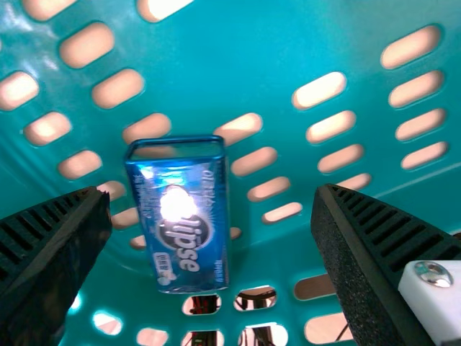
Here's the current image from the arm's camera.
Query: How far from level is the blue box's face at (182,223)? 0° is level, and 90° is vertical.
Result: 3°
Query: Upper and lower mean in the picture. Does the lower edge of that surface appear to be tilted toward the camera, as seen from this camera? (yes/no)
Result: No
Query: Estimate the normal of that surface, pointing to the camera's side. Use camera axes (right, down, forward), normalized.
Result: x=0.03, y=0.46, z=-0.89
